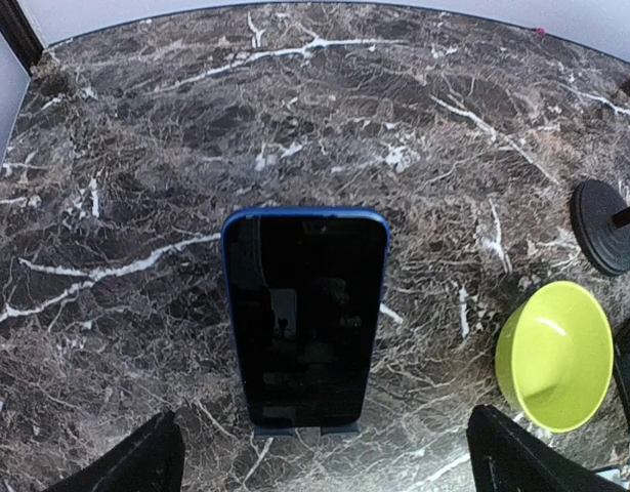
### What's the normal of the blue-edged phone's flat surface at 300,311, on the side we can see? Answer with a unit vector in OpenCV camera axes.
x=0.05, y=0.46, z=-0.89

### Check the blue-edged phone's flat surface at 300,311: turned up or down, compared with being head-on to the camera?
Down

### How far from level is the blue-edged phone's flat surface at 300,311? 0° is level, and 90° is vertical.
46 degrees

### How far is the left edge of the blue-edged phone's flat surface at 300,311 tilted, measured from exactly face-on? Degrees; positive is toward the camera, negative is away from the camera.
2

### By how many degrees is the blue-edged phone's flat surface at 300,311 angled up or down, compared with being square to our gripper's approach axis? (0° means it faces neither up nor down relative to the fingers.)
Down by 4 degrees

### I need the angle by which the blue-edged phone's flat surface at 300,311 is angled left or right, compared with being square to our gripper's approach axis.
Right by 4 degrees

